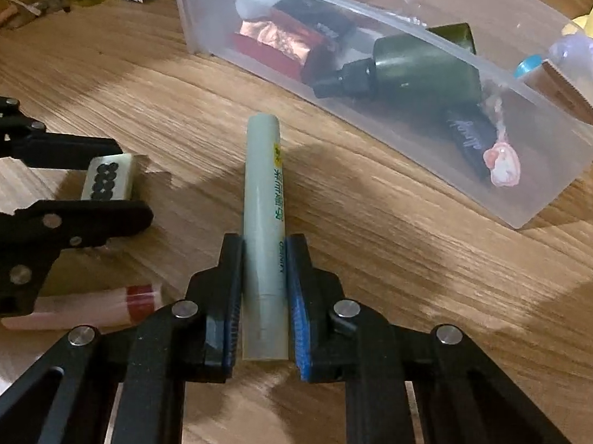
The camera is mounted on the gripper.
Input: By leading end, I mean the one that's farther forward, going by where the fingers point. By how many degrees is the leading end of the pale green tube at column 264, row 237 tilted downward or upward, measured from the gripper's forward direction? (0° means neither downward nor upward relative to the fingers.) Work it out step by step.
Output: Ends: upper column 263, row 113; lower column 265, row 359
Axis, lower to upper (right, down, forward): x=-0.06, y=-0.87, z=0.48
Fingers: x=-0.10, y=-0.42, z=0.90
Result: Upward by 36°
